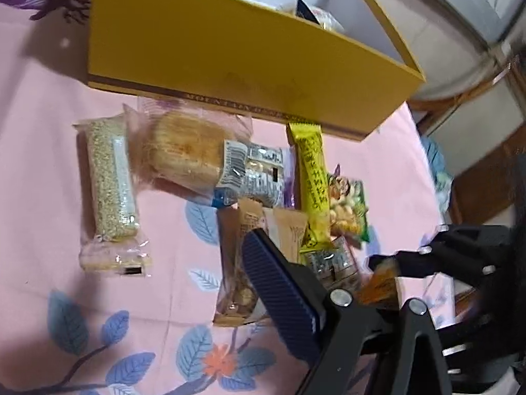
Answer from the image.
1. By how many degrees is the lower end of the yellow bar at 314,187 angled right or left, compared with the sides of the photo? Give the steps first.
Ends: lower 319,255; upper 303,120
Result: 7 degrees right
